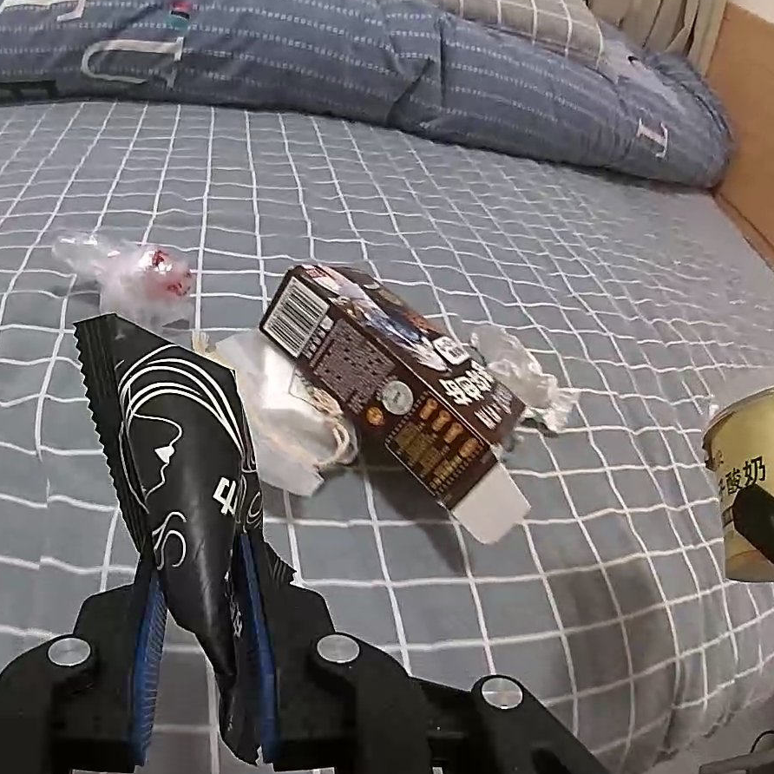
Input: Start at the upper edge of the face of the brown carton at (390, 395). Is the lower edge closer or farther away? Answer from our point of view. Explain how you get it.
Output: Normal (right, down, forward): [-0.38, 0.12, -0.92]
Result: Farther away.
